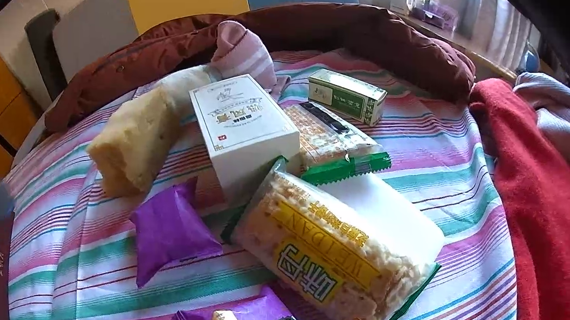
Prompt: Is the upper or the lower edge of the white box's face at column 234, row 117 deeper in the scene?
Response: upper

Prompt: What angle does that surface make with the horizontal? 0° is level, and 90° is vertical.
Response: 0°

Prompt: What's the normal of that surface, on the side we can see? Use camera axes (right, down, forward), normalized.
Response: (-0.03, -0.71, -0.70)

